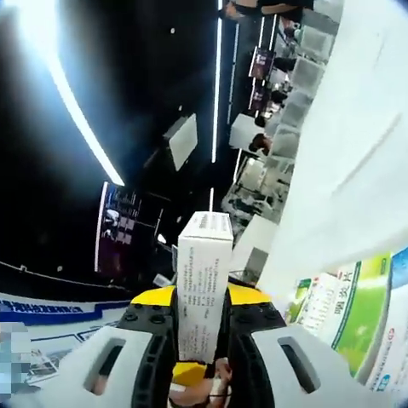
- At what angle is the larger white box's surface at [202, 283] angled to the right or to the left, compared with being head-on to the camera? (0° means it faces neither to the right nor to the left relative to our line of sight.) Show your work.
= Normal (right, down, forward): x=-0.02, y=0.06, z=-1.00
Result: Left by 2°
